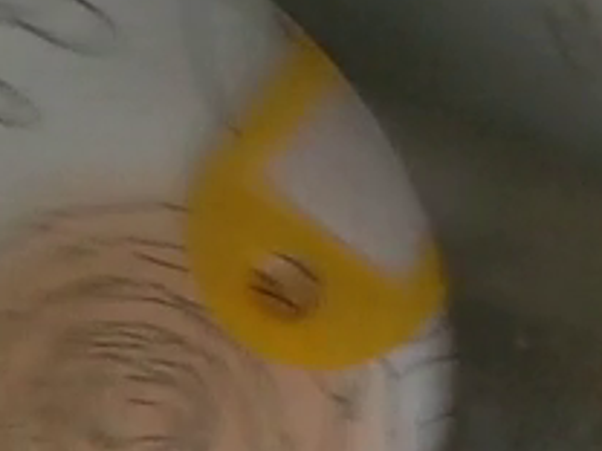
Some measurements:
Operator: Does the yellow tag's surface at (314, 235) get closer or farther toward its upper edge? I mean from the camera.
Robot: closer
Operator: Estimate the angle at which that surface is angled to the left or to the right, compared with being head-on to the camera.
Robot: 0°
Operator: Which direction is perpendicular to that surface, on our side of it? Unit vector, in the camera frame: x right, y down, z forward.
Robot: x=-0.02, y=0.16, z=-0.99
